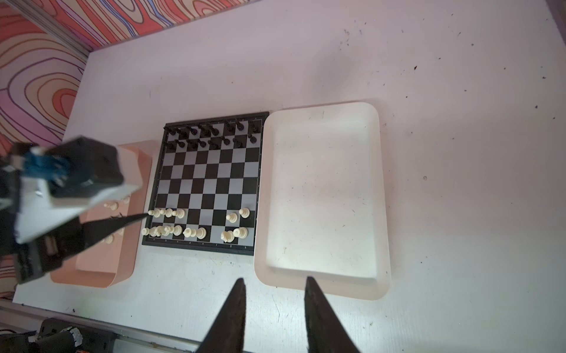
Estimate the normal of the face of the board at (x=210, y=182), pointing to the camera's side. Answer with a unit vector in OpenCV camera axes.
x=-0.23, y=-0.26, z=-0.94
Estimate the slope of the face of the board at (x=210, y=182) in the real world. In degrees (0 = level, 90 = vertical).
0 deg
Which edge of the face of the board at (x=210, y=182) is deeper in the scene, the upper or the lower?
upper
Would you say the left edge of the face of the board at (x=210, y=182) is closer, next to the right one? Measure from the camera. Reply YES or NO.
NO
